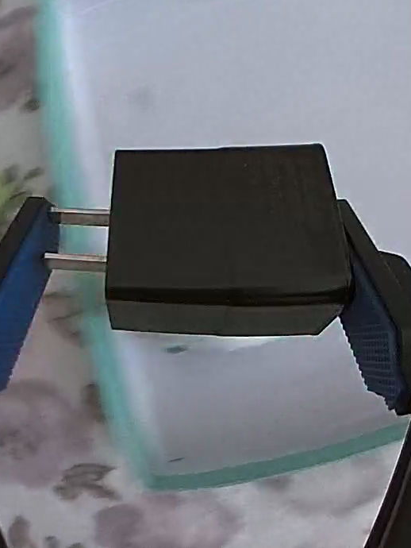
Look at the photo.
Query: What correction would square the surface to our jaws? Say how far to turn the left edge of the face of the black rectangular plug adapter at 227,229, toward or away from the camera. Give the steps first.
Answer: Normal (right, down, forward): (0.02, -0.39, -0.92)
Line between the fingertips: (1.00, -0.01, 0.05)
Result: turn it 1° toward the camera
